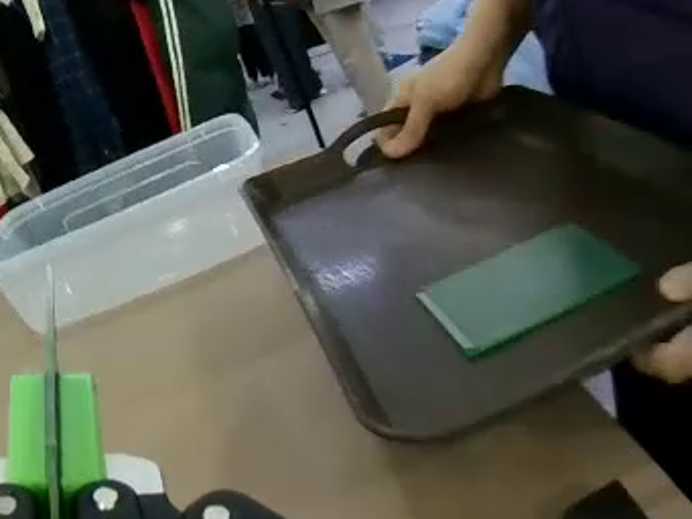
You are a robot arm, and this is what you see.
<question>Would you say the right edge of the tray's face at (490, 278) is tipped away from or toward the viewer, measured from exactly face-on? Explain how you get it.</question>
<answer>Normal (right, down, forward): (-0.32, -0.84, -0.43)
Result: toward</answer>
